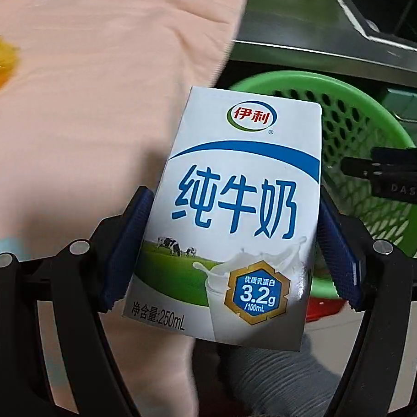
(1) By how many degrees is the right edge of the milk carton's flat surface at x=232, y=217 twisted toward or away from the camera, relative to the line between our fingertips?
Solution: Toward the camera by 3 degrees.
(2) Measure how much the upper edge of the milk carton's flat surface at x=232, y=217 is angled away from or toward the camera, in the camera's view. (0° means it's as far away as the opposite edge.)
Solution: Away from the camera by 17 degrees.
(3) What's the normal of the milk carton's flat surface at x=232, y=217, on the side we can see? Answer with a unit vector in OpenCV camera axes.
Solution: x=-0.10, y=-0.32, z=-0.94
